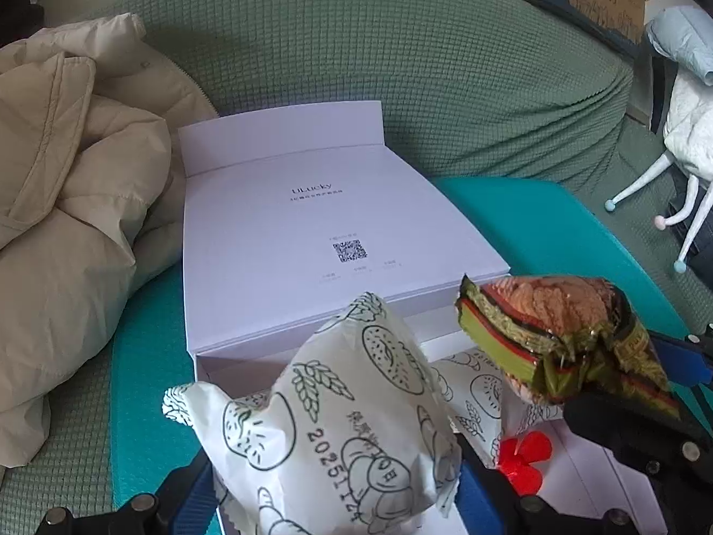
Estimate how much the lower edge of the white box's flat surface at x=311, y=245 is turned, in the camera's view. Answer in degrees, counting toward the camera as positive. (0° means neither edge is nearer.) 50
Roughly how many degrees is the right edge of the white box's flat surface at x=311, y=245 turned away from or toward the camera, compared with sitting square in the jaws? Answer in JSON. {"direction": "none", "degrees": 0}
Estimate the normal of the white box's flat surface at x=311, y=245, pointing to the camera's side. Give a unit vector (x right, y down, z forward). x=0.06, y=-0.73, z=-0.68
